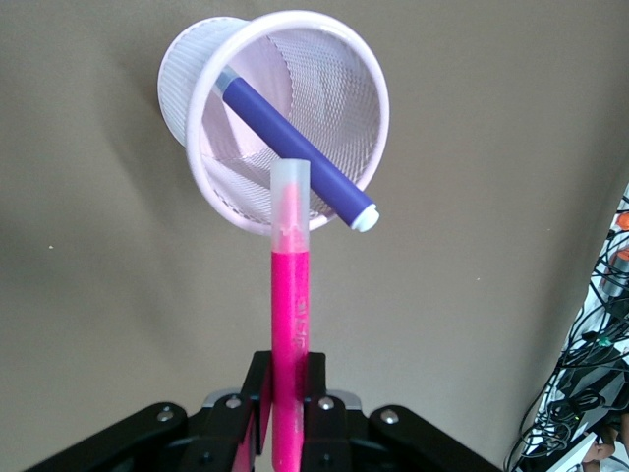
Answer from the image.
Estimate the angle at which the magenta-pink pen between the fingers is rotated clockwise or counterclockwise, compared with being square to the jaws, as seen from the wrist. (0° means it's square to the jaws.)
CW by 2°.
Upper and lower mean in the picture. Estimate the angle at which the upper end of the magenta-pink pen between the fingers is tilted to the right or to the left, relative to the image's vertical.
Right by 1°.
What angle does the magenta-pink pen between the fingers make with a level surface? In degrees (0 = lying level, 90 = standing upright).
22°.
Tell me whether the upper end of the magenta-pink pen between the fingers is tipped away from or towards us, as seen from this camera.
Towards.
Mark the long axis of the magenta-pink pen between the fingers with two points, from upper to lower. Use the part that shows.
(291,159) and (287,471)
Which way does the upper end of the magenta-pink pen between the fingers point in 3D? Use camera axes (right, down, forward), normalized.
[0.02, -1.00, -0.09]
